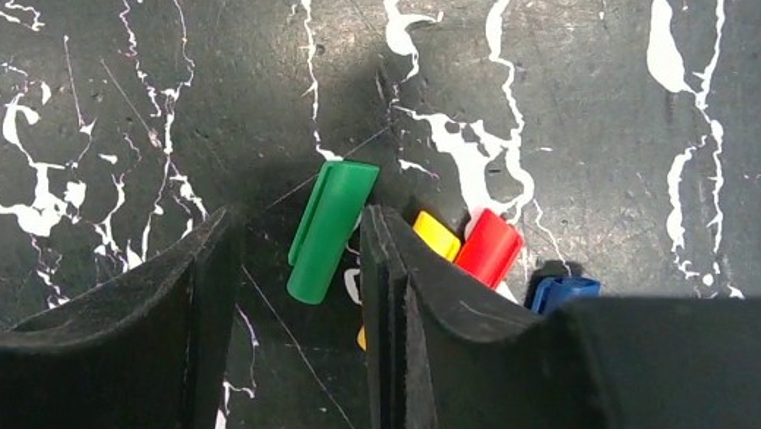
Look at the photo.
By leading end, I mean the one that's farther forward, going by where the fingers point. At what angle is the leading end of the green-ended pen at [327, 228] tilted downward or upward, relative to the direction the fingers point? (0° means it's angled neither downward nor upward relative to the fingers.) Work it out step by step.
Ends: upper [354, 157]; lower [298, 300]
Axis, lower to upper (right, down, forward): (0.37, -0.91, -0.21)
Fingers: (-0.07, -0.83, 0.55)
Result: up by 49 deg
